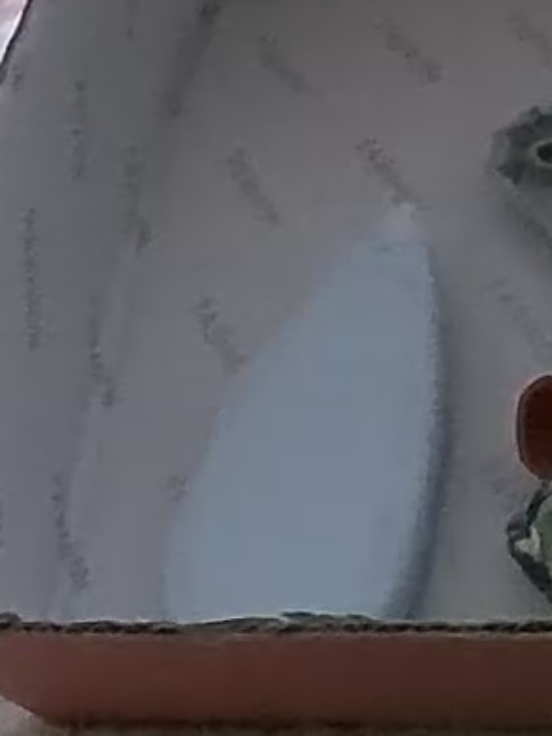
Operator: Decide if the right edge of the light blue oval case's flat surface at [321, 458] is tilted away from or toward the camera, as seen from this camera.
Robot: toward
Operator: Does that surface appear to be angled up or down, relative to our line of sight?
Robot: up
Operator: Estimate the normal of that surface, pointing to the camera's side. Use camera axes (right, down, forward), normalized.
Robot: x=-0.33, y=-0.60, z=-0.73
